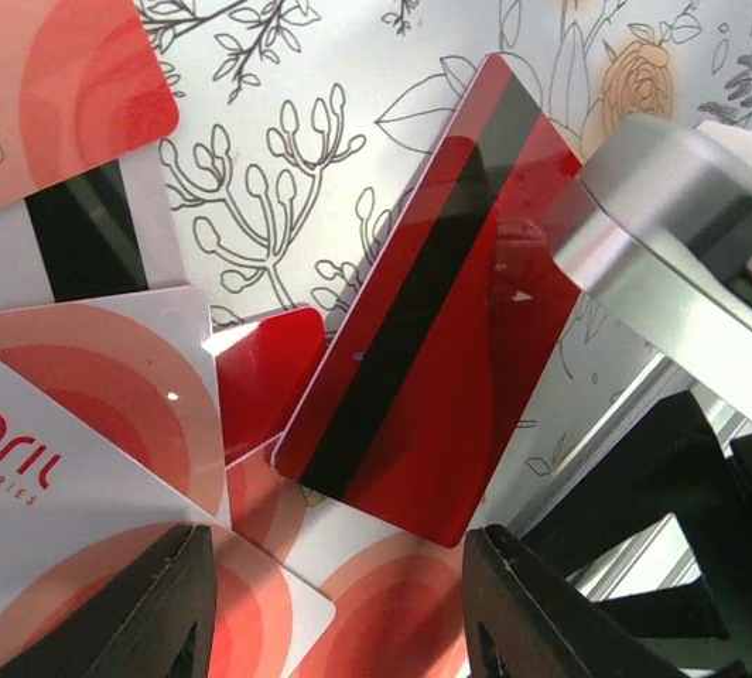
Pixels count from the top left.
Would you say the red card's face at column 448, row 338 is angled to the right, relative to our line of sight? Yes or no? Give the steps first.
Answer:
Normal (right, down, forward): x=0.59, y=0.20, z=-0.78
Result: Yes.
